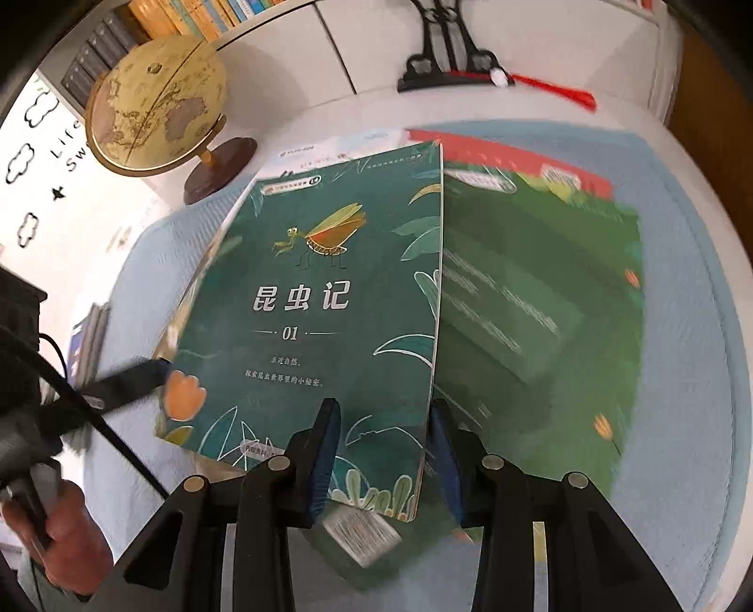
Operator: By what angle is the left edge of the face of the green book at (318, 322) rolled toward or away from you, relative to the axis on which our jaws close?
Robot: away from me by 17°
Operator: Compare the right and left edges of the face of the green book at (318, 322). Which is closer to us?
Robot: the right edge
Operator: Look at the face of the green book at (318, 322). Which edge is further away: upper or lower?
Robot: the upper edge
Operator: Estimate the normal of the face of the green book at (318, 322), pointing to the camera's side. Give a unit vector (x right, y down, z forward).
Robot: (-0.30, -0.44, -0.84)
